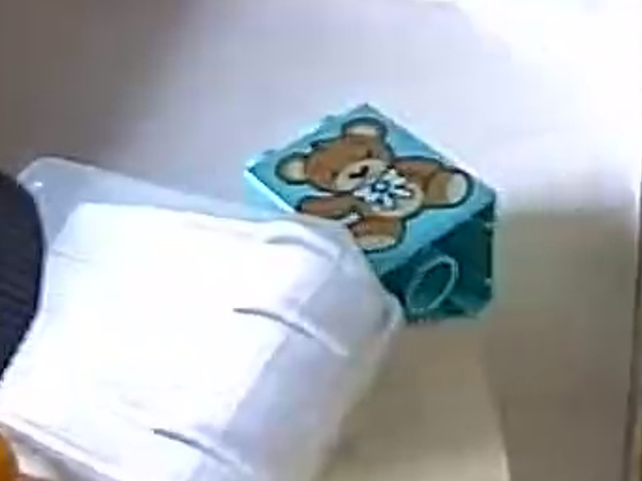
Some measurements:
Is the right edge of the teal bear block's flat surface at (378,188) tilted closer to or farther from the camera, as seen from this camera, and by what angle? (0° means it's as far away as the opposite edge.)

Closer to the camera by 4 degrees

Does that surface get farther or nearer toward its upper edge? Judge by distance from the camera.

Farther

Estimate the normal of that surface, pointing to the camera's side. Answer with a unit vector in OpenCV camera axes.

[-0.08, -0.71, -0.70]

